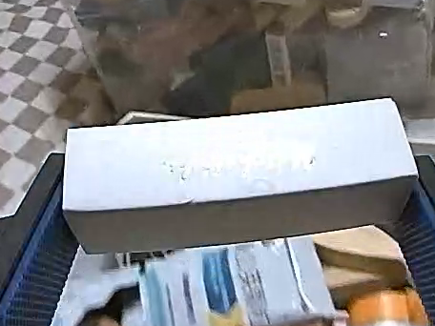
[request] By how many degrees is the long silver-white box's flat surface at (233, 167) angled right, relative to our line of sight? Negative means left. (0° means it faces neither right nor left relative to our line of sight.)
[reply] -3
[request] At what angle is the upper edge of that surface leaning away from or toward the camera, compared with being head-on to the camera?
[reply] 32 degrees away
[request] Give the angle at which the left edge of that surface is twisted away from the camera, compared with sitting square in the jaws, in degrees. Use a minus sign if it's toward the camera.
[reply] 2
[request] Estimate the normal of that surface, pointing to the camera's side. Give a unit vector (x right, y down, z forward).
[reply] x=-0.06, y=-0.54, z=-0.84
